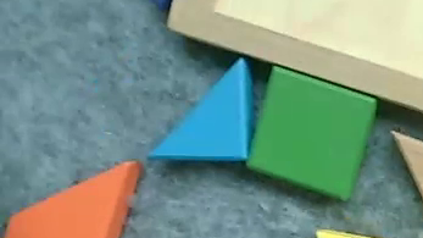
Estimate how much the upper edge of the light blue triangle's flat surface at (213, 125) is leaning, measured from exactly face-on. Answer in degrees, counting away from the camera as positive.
6
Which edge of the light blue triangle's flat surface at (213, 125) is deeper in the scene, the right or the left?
Left.
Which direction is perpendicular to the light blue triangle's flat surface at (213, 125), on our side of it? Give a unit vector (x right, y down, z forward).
[-0.39, -0.10, -0.91]
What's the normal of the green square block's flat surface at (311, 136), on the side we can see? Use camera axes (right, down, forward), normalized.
[-0.40, -0.04, -0.92]
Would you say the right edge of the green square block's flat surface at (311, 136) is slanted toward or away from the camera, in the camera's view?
Toward.
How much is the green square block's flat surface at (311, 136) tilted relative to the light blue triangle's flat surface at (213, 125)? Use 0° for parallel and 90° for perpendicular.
4 deg.
